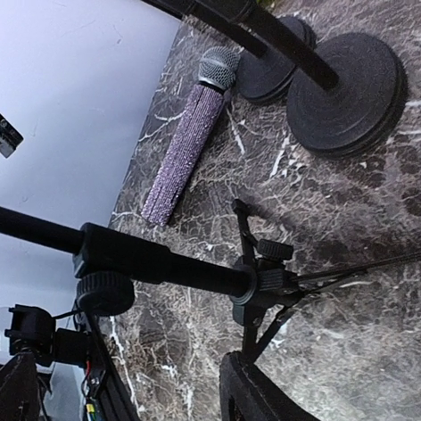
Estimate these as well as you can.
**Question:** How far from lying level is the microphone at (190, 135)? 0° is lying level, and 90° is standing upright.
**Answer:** 3°

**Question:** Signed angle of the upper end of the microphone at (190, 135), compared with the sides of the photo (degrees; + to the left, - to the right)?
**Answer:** -23

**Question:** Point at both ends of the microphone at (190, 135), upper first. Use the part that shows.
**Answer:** (227, 47) and (153, 222)

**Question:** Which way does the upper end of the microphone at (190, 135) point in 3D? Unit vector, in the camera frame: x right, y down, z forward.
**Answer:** x=0.43, y=-0.87, z=-0.23

